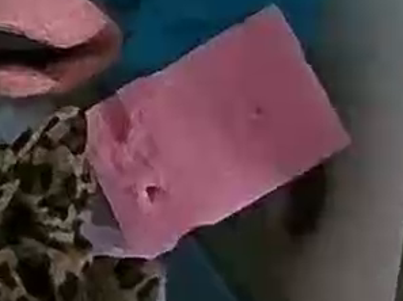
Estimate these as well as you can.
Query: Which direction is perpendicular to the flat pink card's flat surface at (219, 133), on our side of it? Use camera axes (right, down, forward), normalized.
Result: [0.23, 0.05, -0.97]
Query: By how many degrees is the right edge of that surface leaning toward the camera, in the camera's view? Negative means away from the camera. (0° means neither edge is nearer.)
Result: -14
